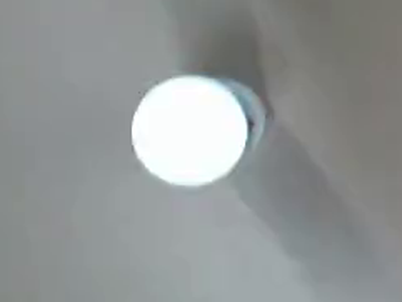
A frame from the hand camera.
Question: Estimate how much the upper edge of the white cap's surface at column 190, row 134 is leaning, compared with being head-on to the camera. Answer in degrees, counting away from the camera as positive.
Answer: -5

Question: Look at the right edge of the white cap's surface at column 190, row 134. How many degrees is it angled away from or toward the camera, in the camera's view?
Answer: Toward by 9°

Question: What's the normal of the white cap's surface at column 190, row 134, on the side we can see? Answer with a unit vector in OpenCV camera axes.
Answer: (-0.15, 0.10, -0.98)

